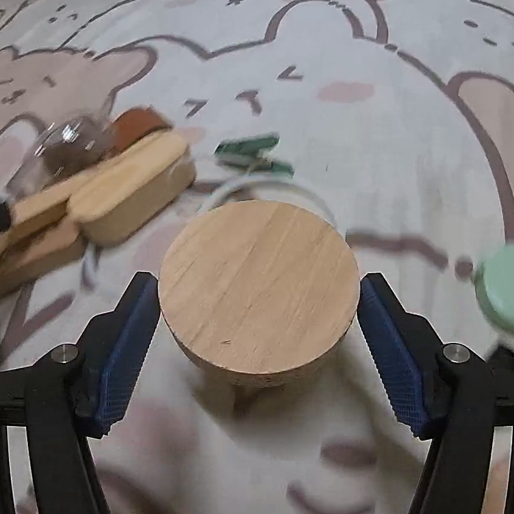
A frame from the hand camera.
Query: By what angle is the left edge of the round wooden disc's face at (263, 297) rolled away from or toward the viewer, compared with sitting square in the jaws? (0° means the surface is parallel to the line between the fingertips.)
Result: 0°
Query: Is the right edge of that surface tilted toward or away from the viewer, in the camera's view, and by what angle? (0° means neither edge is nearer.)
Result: 0°
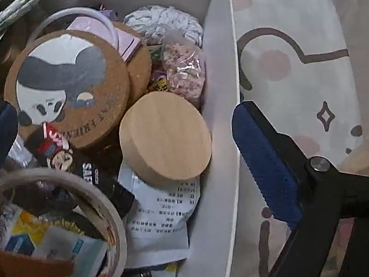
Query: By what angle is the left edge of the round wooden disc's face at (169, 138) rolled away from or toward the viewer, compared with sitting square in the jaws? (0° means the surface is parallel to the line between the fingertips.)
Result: 24° toward
